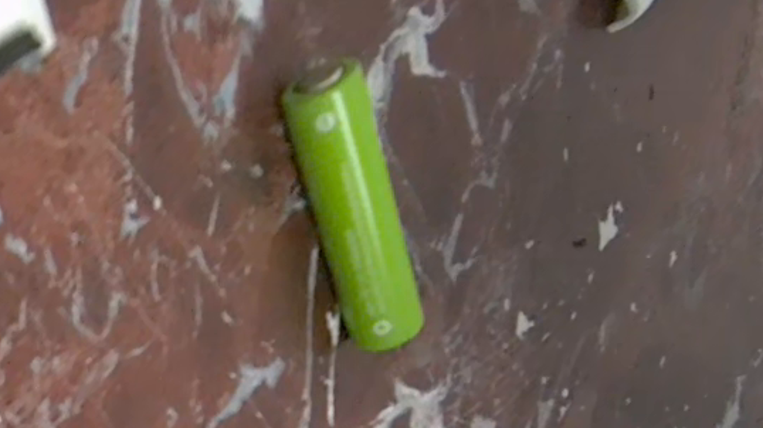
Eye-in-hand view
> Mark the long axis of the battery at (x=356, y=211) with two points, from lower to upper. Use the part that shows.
(x=391, y=349) and (x=320, y=67)
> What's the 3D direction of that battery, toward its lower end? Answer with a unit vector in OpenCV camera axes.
(0.27, 0.85, 0.45)
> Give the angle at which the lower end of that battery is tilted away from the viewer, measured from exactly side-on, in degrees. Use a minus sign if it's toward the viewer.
27
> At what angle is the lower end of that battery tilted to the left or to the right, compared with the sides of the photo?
Right by 14°
